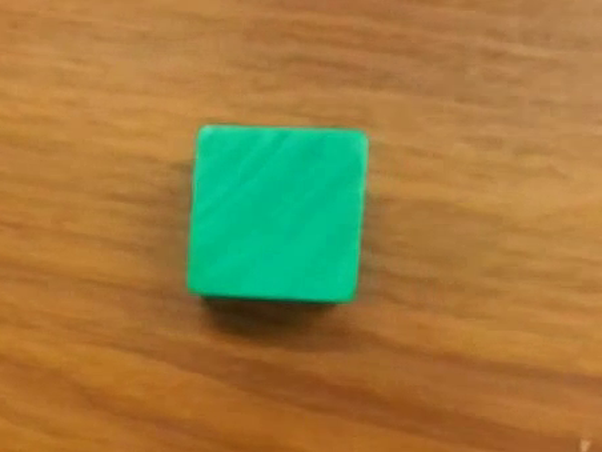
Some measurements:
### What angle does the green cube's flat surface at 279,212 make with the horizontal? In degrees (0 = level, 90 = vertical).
5°.

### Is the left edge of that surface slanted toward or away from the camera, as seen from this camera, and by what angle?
Away by 6°.

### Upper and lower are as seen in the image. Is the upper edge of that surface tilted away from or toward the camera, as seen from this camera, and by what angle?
Away by 7°.

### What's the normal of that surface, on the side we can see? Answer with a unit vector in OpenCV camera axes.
(-0.08, -0.10, -0.99)

